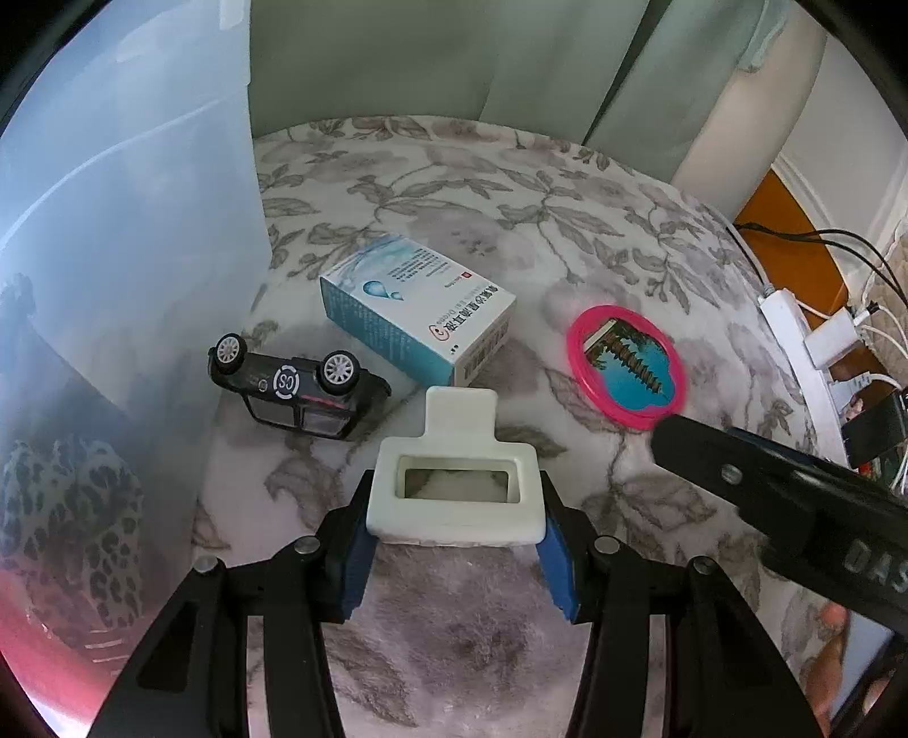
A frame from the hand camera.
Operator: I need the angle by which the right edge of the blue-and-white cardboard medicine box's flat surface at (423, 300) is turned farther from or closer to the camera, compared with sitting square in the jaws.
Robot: 7 degrees farther from the camera
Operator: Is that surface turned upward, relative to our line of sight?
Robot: Yes
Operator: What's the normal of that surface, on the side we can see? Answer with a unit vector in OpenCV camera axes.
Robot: [0.13, -0.56, -0.82]
